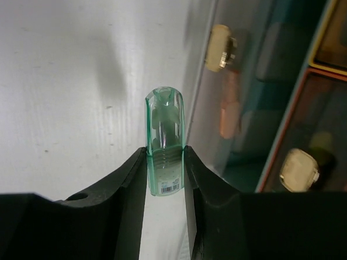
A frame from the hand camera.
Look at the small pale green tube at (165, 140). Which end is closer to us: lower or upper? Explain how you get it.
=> Ends: upper (164, 87); lower (166, 195)
Axis, lower to upper (right, down, forward): x=-0.01, y=-0.96, z=-0.28
Result: upper
